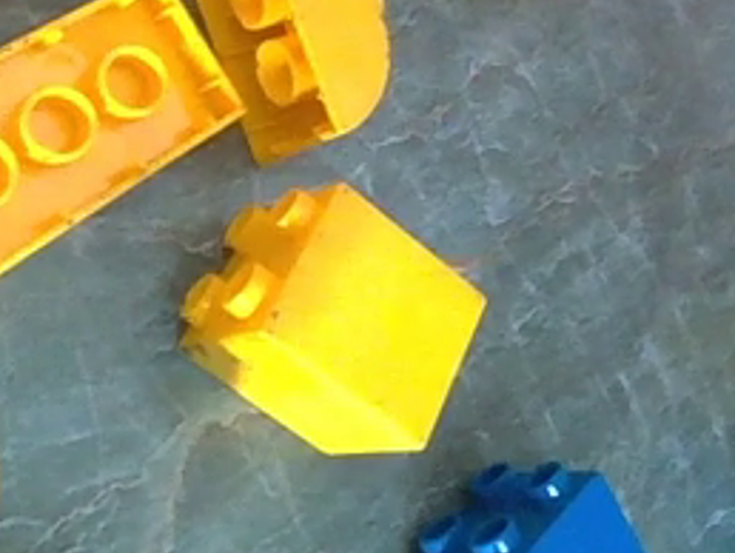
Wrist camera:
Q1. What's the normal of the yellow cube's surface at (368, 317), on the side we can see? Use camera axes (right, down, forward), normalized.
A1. x=0.55, y=-0.12, z=-0.82

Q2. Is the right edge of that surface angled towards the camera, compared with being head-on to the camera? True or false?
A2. False.

